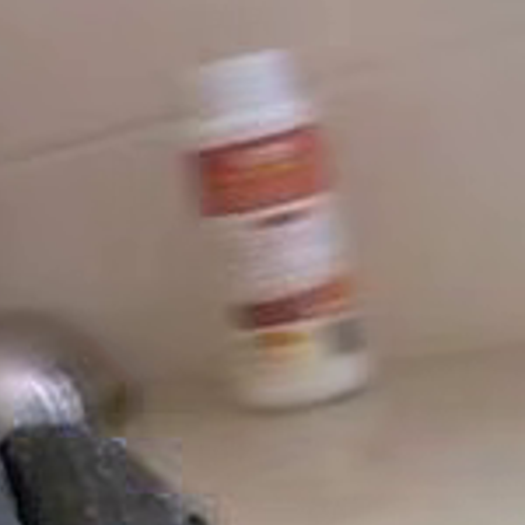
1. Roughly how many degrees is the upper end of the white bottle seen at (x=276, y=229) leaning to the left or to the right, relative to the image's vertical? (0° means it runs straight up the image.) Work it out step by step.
Ends: upper (x=237, y=55); lower (x=314, y=402)
Result: 13° left.
